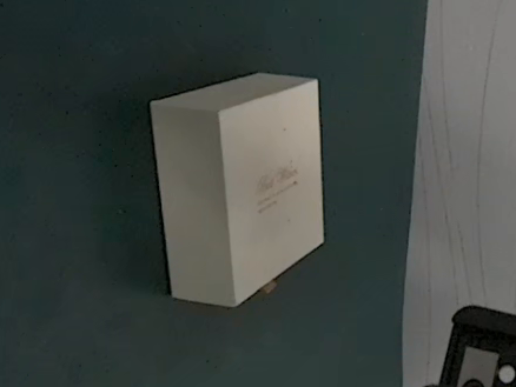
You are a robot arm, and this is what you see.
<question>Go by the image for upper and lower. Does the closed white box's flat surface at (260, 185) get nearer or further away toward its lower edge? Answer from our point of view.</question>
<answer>Further away.</answer>
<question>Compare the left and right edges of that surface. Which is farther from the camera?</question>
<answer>Right.</answer>
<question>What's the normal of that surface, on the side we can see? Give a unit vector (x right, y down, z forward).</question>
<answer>(0.85, 0.11, -0.52)</answer>
